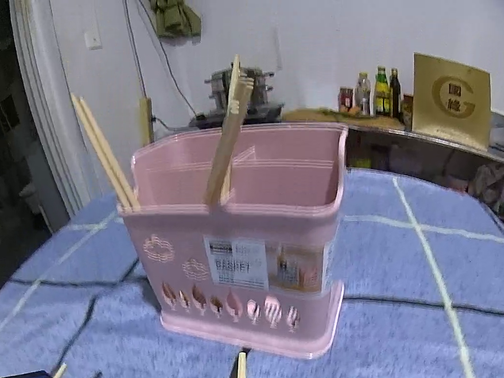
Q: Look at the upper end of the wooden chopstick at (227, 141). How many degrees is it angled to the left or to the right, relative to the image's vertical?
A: right by 17°
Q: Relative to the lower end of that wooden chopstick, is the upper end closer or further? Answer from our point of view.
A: closer
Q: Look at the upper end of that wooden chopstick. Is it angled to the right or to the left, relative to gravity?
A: right
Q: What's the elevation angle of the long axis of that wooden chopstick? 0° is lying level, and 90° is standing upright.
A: 62°
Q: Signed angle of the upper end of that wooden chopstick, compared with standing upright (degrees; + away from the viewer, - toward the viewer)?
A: -16
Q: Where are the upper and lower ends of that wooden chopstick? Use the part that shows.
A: (247, 79) and (209, 205)
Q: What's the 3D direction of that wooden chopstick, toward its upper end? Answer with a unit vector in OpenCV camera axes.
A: (0.30, -0.80, -0.52)
